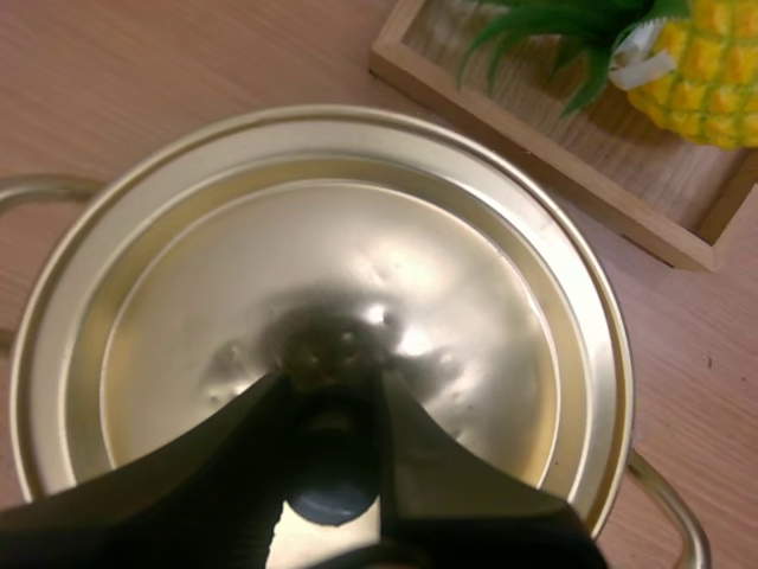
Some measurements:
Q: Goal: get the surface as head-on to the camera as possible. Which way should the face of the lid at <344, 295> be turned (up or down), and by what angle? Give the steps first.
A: Normal (right, down, forward): (0.03, 0.10, -0.99)
Result: turn it up by 7°
